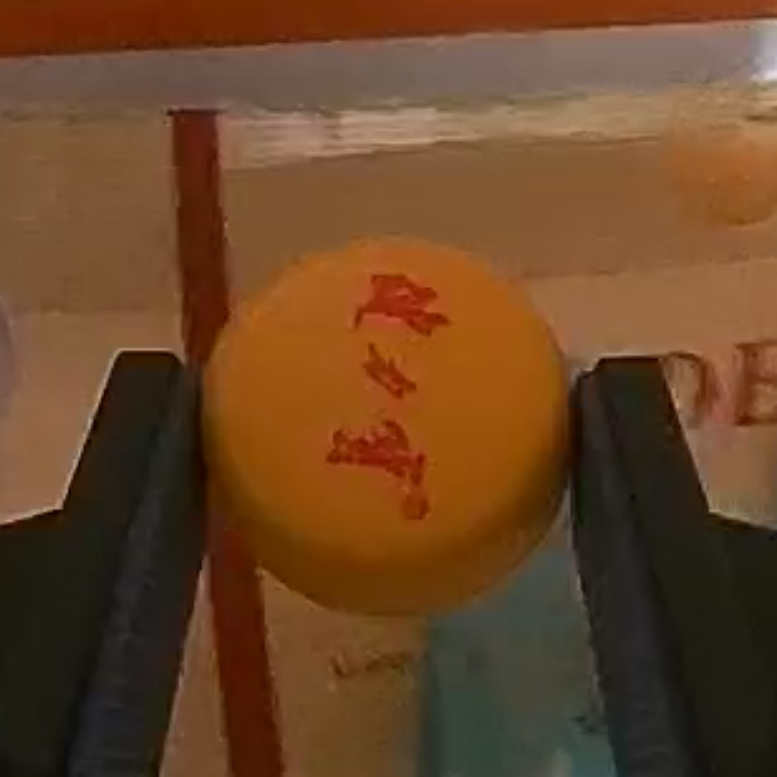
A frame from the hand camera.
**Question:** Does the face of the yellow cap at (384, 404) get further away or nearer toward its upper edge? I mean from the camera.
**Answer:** Further away

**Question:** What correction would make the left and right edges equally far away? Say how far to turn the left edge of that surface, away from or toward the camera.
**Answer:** Turn it 2° away from the camera

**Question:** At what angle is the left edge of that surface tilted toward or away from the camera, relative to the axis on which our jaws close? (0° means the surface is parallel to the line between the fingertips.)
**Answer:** 1° toward the camera

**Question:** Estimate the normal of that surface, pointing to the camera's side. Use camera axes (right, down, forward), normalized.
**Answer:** [0.03, -0.33, -0.94]

